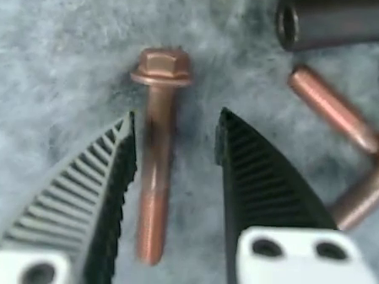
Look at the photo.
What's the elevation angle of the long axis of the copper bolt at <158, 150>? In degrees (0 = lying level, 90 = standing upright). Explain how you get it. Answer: Ends: lower <149, 264>; upper <166, 47>
Axis, upper to lower (right, down, forward): [-0.09, 0.96, 0.27]
Up: [0.08, 0.21, -0.97]
Result: 4°
